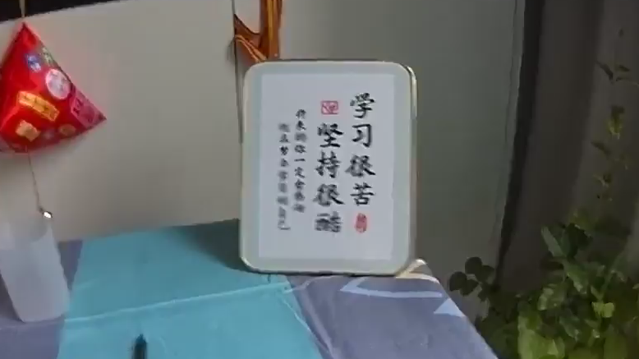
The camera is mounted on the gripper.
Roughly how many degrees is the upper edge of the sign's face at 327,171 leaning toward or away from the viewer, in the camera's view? away by 4 deg
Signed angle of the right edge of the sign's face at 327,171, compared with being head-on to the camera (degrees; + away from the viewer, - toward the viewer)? -4
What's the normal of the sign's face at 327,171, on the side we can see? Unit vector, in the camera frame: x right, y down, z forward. (-0.08, -0.05, -1.00)
